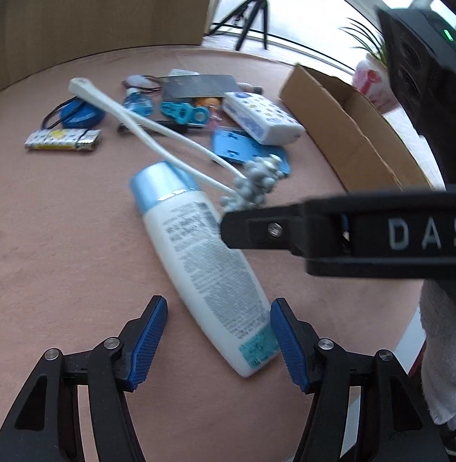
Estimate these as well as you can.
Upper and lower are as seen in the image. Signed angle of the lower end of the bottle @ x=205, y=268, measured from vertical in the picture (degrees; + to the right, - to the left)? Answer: 29
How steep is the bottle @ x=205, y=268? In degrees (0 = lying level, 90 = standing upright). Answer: 5°.
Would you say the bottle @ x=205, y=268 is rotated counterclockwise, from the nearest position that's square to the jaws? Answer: Yes.
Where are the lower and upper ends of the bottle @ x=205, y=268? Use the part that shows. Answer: x=263, y=368 and x=151, y=165
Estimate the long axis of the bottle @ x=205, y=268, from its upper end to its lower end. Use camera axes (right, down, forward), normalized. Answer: [0.49, 0.86, -0.14]
